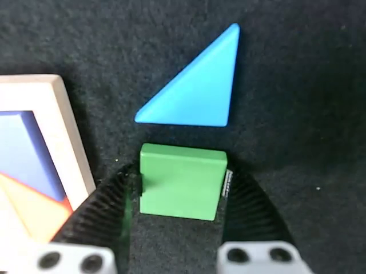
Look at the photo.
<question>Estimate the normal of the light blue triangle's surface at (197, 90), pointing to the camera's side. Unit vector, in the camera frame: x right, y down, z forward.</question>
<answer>[-0.07, 0.57, -0.82]</answer>
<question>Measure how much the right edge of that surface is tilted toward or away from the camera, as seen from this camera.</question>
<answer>1° toward</answer>
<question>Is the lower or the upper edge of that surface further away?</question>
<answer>lower</answer>
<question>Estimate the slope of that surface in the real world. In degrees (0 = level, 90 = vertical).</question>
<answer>1°</answer>
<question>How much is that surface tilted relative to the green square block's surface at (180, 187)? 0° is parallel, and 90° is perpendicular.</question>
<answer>4°</answer>
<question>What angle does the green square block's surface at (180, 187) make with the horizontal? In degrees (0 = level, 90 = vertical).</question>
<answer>3°</answer>
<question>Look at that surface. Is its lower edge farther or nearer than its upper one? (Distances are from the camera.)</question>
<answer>farther</answer>
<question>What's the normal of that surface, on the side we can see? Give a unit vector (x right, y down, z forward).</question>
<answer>[-0.01, 0.55, -0.83]</answer>
